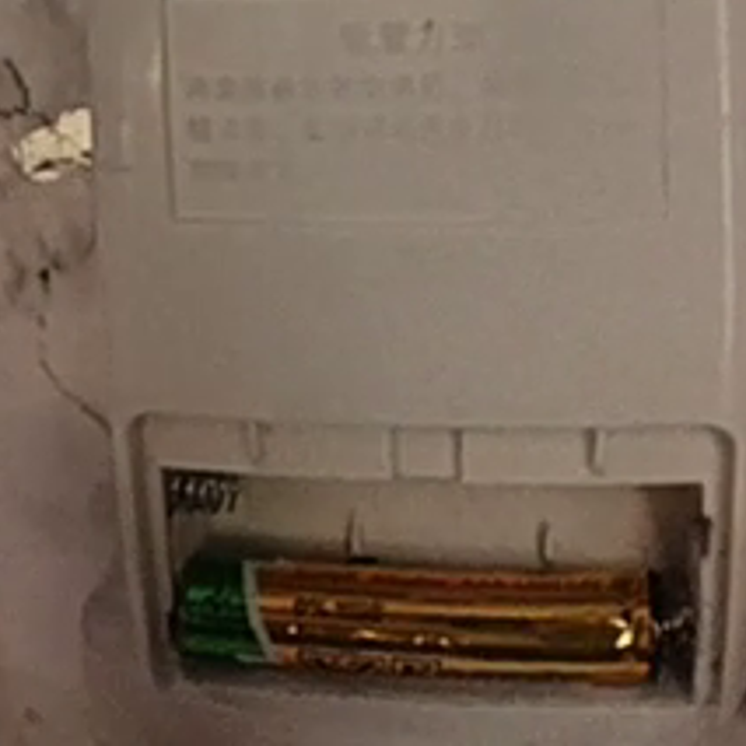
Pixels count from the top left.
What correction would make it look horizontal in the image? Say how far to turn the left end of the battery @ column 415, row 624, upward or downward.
turn it down by 2°

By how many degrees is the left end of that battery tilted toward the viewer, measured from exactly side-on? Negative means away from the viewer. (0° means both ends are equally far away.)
-7

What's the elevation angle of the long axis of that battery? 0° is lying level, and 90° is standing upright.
2°

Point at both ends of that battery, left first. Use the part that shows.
column 174, row 605 and column 657, row 624

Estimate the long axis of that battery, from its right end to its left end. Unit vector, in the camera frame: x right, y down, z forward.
(-0.99, -0.02, 0.16)

